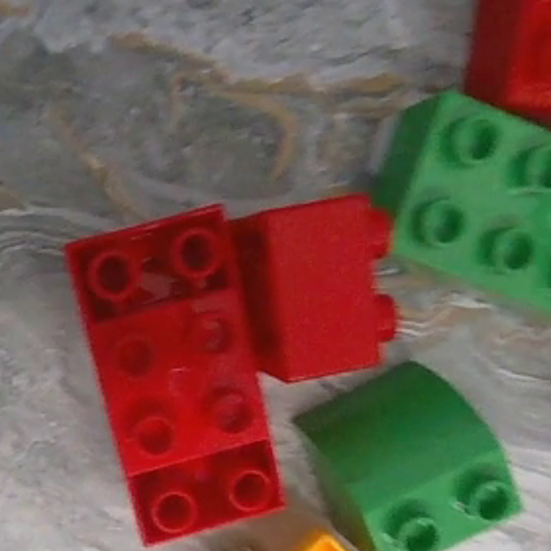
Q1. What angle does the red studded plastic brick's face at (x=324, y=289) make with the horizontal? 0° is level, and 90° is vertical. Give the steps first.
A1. Normal (right, down, forward): x=0.25, y=0.04, z=-0.97
Up: x=0.28, y=0.01, z=-0.96
Result: 3 degrees

